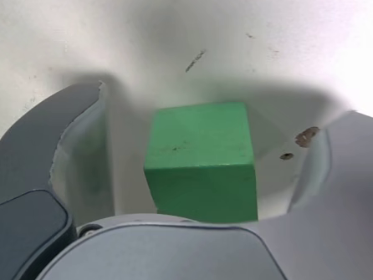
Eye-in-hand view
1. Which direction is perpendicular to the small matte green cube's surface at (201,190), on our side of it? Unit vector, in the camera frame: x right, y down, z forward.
[-0.01, 0.60, -0.80]
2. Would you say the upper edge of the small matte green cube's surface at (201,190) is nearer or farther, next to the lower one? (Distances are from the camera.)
nearer
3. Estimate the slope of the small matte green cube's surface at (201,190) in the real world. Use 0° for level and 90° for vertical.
3 degrees
